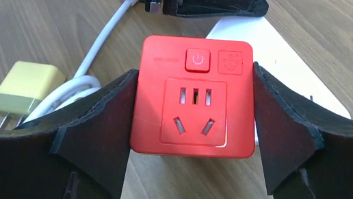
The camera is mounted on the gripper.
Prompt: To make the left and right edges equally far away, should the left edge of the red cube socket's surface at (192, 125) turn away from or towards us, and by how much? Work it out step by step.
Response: Normal (right, down, forward): (0.01, -0.06, -1.00)
Result: Turn it 4° away from us

